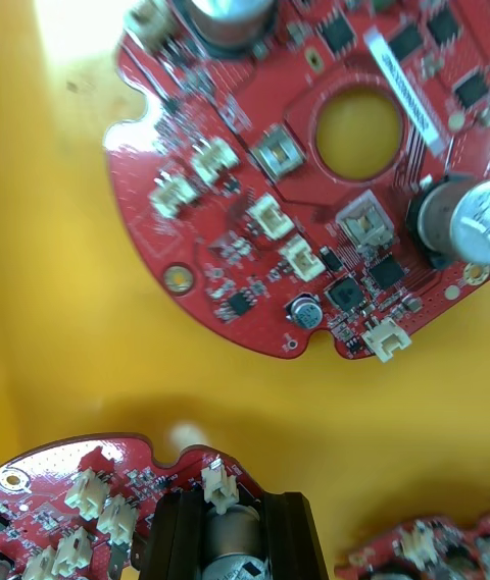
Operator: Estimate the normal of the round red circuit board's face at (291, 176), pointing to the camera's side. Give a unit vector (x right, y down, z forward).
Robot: (0.03, 0.23, -0.97)
